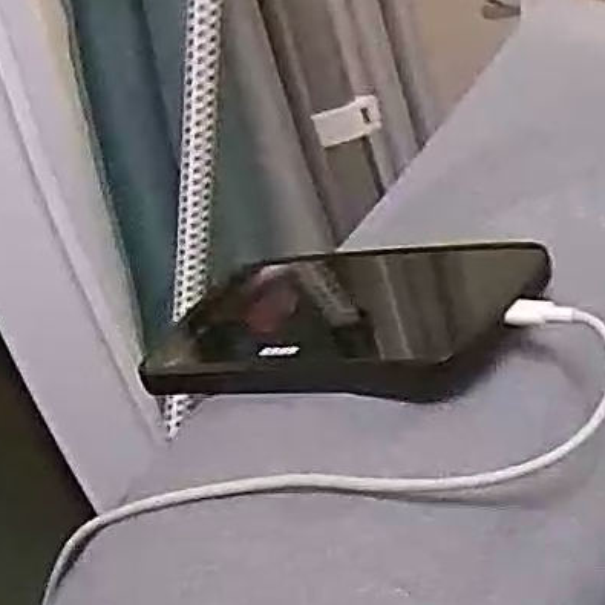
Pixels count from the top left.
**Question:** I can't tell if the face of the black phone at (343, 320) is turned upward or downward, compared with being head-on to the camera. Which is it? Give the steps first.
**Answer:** Normal (right, down, forward): [-0.37, -0.83, -0.41]
Result: Upward

